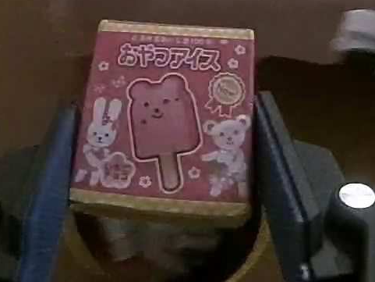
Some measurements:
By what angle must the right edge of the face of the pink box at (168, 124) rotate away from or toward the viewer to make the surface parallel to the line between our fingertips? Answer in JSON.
{"turn": "away", "degrees": 3}
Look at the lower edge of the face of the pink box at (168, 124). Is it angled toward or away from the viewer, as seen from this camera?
Toward
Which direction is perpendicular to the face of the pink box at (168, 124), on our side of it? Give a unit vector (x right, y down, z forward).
(0.01, -0.27, -0.96)
